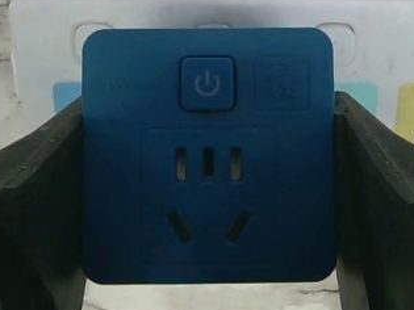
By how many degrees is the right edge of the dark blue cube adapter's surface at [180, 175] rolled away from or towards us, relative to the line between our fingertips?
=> 4° away
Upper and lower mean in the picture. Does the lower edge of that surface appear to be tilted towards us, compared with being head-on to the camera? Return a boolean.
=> False
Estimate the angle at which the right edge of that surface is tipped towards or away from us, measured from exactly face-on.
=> 3° towards
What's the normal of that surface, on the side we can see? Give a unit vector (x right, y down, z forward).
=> [-0.01, 0.15, -0.99]
